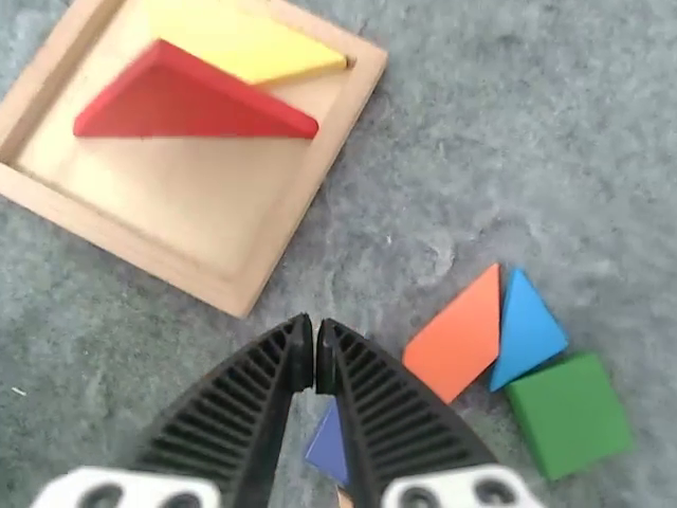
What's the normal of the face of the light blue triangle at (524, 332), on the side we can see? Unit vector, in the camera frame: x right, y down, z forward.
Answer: x=-0.03, y=-0.18, z=-0.98
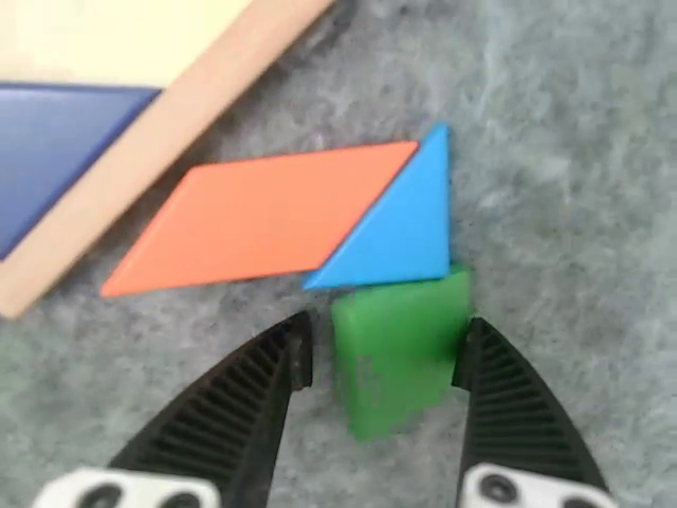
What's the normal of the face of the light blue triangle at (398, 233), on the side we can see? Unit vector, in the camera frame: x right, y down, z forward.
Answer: x=0.08, y=0.32, z=-0.94
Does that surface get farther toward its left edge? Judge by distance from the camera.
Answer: no
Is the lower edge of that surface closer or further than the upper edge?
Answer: further
